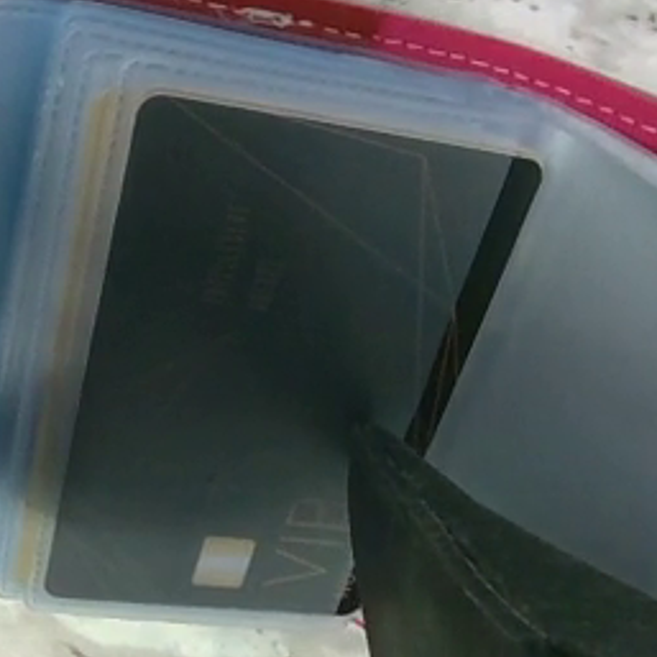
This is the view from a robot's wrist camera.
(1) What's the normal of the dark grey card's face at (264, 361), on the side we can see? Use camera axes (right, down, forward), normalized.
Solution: [0.17, 0.52, -0.84]
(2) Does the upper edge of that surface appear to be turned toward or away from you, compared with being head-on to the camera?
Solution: Toward me
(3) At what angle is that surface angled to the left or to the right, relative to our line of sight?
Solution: 8° to the right
